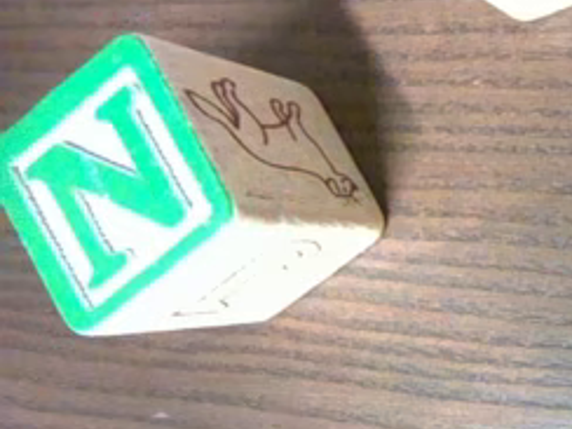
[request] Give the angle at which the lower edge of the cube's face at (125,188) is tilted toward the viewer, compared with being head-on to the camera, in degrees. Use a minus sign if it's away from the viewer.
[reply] 6
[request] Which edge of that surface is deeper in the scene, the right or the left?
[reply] left
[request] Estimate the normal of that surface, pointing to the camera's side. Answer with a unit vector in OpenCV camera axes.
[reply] [-0.66, -0.06, -0.75]
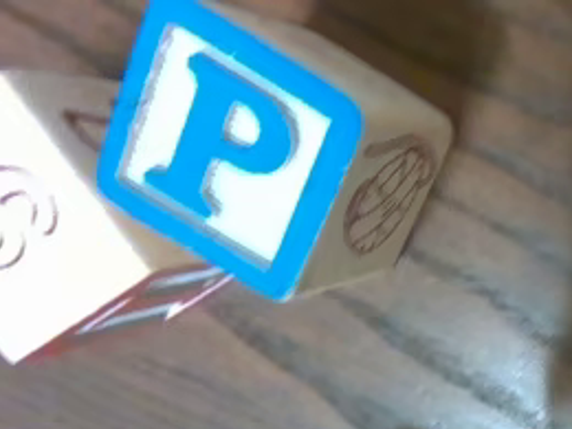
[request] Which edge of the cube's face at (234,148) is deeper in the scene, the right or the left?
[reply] left
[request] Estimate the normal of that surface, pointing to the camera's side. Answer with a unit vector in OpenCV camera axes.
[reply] [-0.53, 0.09, -0.84]
